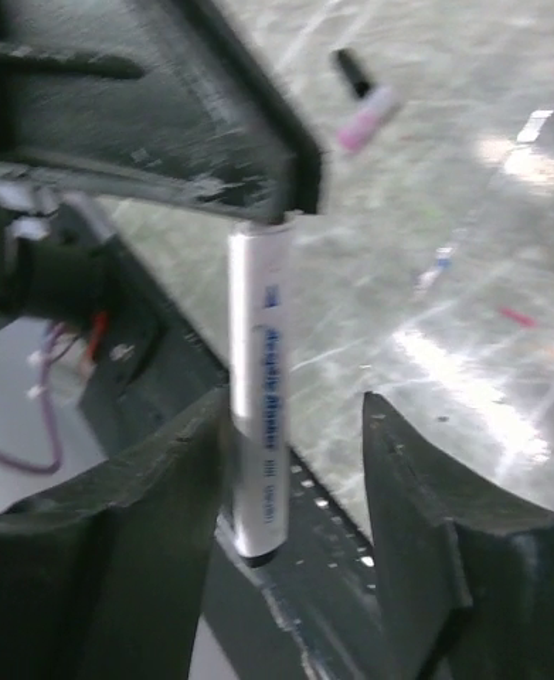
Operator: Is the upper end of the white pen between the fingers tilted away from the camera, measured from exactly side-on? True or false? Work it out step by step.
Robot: Ends: upper 257,224; lower 260,564
Axis, lower to upper (right, down, forward): x=0.00, y=-0.93, z=-0.36
Result: false
